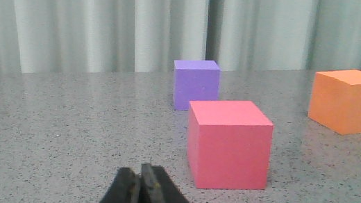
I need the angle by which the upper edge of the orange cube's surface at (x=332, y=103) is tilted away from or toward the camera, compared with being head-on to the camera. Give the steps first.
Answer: Normal (right, down, forward): (-0.94, 0.09, -0.32)
Result: toward the camera by 7 degrees
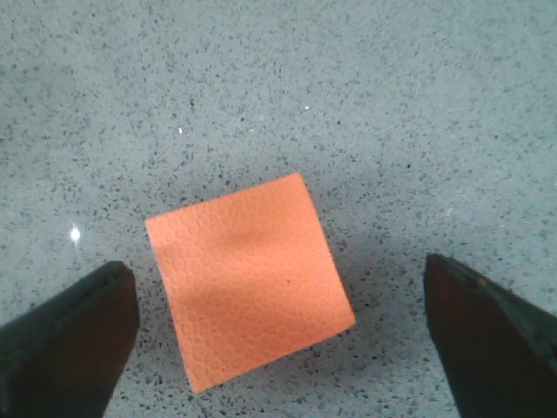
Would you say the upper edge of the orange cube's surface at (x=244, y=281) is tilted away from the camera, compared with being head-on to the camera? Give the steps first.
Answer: Normal (right, down, forward): (0.11, -0.32, -0.94)
Result: yes
